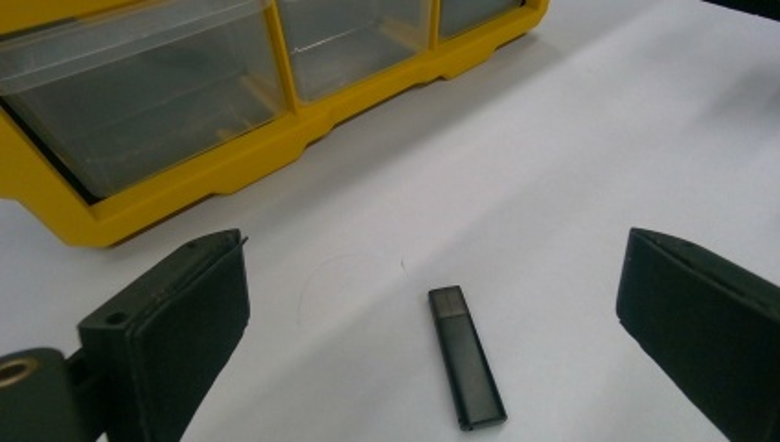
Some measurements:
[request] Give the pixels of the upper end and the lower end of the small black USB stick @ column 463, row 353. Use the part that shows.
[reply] column 442, row 287 and column 486, row 426
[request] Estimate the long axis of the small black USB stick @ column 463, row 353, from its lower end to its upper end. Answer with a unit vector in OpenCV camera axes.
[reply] (-0.19, -0.74, 0.64)
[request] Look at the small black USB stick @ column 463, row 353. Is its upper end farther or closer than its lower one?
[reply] Farther.
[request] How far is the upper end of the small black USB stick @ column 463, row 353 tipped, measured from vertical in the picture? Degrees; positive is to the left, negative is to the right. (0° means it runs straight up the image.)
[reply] 18
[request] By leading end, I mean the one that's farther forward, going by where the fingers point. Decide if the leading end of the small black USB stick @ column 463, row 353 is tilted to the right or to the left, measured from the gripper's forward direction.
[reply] Left.
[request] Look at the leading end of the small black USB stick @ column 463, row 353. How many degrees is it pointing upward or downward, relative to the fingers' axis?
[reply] 32 degrees up.
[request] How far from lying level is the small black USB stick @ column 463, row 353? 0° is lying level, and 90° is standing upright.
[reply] 1 degree.
